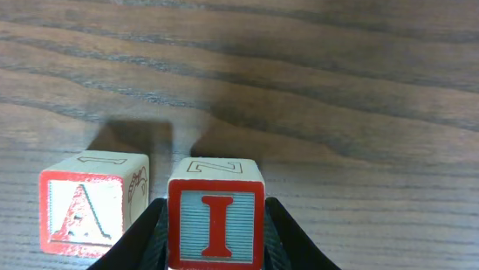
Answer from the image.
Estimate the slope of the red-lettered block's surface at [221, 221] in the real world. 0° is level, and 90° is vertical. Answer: 8 deg
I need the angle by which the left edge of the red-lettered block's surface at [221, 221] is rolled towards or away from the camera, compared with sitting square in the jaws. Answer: Away by 2 deg
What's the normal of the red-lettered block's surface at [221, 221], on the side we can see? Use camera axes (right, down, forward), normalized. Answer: [0.06, 0.02, -1.00]
